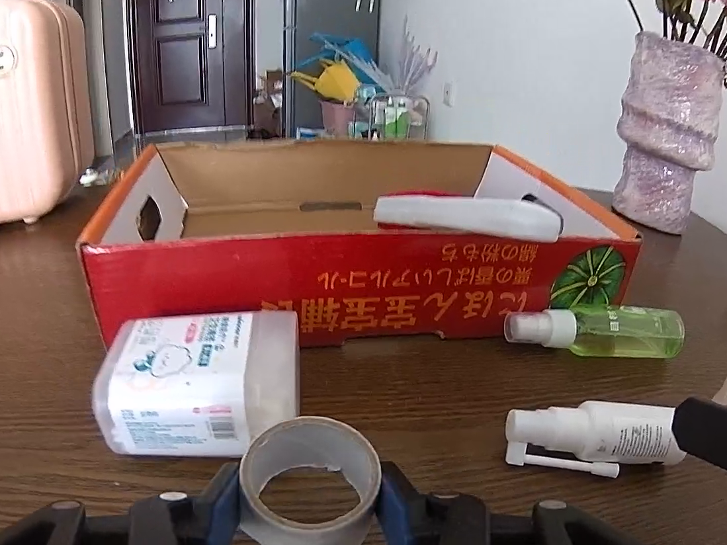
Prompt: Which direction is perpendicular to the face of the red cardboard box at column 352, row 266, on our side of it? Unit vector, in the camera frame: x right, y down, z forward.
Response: [0.22, 0.50, -0.84]

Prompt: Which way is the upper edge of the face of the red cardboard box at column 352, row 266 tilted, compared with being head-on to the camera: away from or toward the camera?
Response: toward

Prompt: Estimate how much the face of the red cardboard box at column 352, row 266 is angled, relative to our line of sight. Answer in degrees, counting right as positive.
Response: 13

